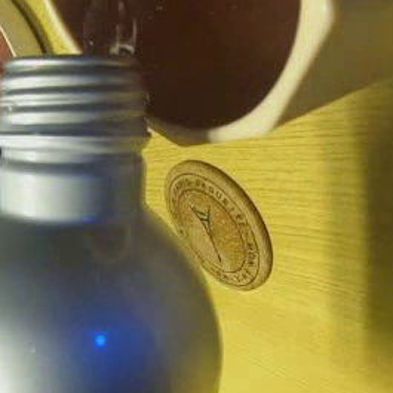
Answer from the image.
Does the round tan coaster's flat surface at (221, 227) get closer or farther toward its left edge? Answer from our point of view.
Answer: farther
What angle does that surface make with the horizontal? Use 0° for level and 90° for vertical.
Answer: 1 degree
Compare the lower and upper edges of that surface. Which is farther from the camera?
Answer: lower
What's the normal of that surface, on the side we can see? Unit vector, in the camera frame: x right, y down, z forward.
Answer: x=-0.75, y=0.43, z=-0.51
